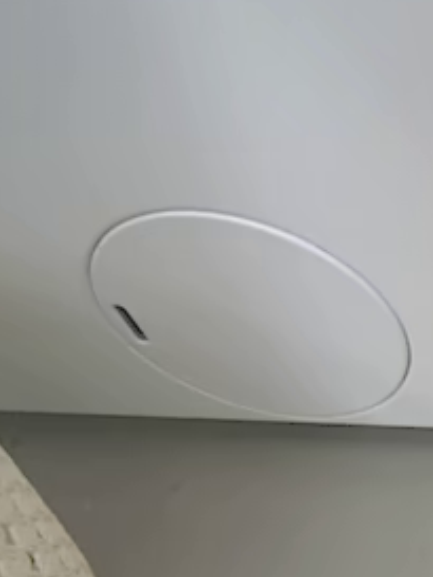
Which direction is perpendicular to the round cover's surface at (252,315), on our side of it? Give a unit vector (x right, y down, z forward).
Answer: (-0.30, 0.76, -0.58)
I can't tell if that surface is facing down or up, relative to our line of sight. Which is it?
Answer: down
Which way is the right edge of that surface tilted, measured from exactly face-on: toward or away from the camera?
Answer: toward
